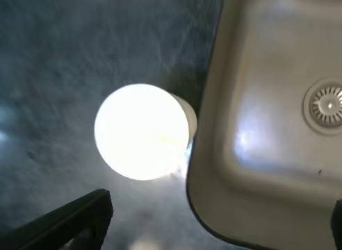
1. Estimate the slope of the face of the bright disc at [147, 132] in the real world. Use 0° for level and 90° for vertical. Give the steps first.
Normal (right, down, forward): [-0.25, 0.09, -0.97]
Up: [-0.29, 0.11, -0.95]
Result: 3 degrees.
